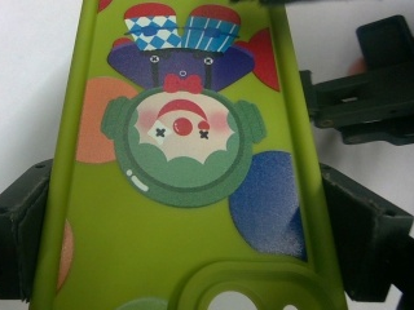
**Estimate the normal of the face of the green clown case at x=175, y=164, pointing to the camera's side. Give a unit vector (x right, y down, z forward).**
[0.16, -0.35, -0.92]

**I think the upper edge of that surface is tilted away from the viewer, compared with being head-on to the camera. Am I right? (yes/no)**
Yes.

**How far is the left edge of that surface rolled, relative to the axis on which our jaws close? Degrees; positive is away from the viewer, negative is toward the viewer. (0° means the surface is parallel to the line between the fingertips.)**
1

